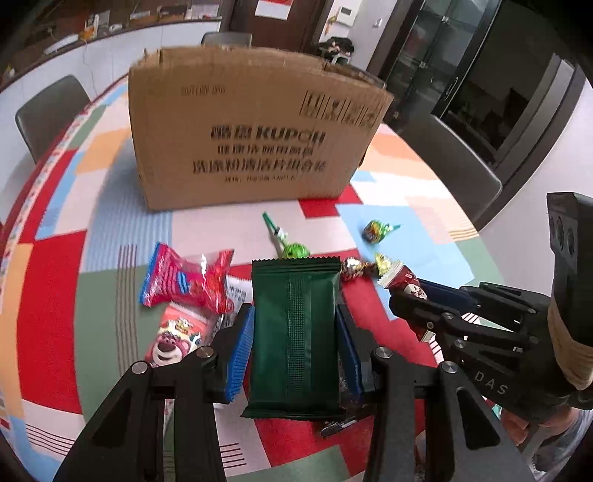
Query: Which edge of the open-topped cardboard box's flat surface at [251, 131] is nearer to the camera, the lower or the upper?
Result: The upper edge
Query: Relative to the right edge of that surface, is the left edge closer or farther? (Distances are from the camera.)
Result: Closer
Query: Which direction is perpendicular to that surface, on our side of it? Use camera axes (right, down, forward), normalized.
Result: [0.31, 0.81, -0.49]
